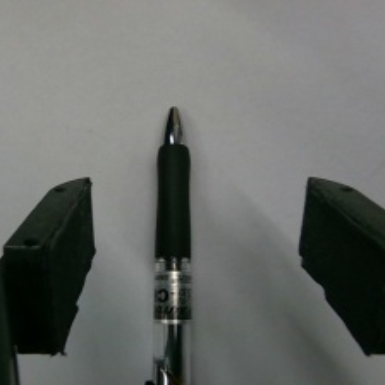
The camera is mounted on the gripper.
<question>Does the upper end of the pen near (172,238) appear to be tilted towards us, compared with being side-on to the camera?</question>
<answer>no</answer>
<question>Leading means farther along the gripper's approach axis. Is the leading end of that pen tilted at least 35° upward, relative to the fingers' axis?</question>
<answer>yes</answer>
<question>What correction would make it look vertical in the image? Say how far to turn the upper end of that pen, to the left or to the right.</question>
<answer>turn it left by 1°</answer>
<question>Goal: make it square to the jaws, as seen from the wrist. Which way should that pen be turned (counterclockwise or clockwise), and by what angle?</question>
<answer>turn it CCW by 1°</answer>
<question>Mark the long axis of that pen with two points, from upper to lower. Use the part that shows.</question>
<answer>(174,107) and (171,384)</answer>
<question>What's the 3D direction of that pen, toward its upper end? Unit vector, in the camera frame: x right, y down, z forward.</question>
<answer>(0.00, -0.96, 0.28)</answer>
